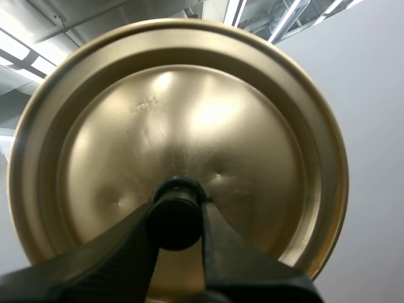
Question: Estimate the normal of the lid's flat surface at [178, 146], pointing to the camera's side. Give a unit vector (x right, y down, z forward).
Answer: (0.01, 0.03, -1.00)

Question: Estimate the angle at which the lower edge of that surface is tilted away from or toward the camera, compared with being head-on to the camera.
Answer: 0°

